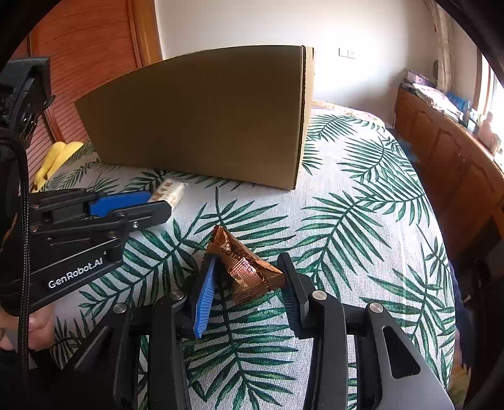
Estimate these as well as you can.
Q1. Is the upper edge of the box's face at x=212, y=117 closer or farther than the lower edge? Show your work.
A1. Normal (right, down, forward): (-0.30, 0.74, -0.61)
Result: Closer

